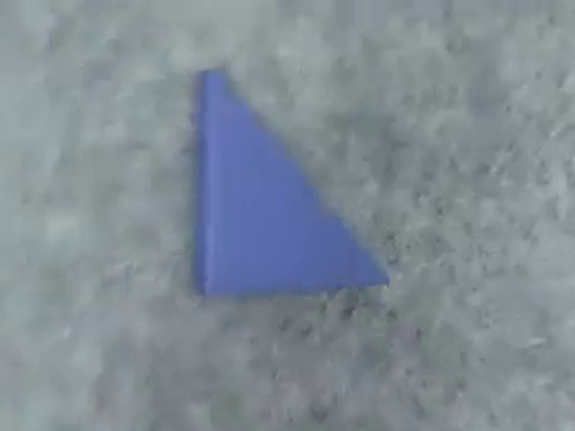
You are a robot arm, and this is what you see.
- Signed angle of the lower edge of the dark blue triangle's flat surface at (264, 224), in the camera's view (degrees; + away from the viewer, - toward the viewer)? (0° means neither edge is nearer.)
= 1
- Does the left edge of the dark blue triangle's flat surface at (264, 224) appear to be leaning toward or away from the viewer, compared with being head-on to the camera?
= Toward the viewer.
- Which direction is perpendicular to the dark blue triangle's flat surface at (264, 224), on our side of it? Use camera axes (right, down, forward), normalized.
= [0.49, 0.01, -0.87]
